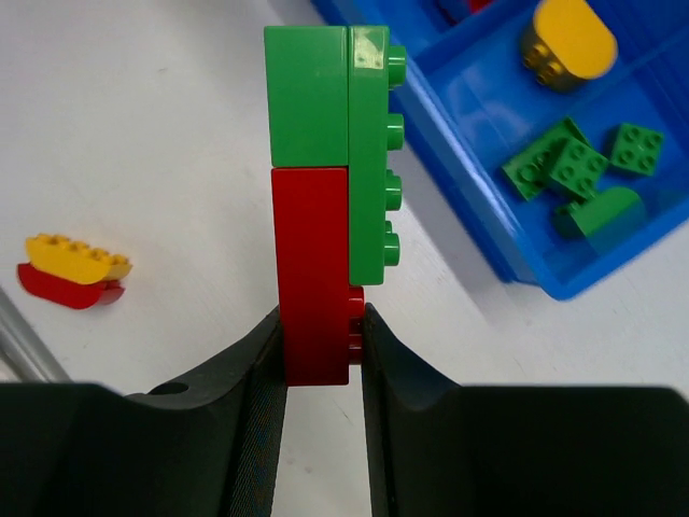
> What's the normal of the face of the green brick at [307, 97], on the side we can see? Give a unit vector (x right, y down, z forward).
[0.05, 0.29, -0.96]
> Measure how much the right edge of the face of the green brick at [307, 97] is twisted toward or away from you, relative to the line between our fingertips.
Away by 3 deg
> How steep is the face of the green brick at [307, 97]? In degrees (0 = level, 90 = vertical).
16 deg
